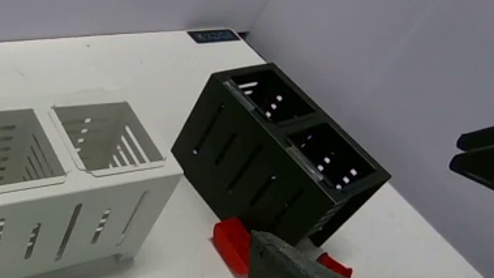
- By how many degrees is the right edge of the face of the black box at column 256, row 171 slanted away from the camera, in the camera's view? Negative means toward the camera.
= -40
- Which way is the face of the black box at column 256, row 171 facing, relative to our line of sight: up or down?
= down
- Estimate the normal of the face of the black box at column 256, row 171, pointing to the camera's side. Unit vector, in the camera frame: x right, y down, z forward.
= [-0.63, 0.19, -0.75]
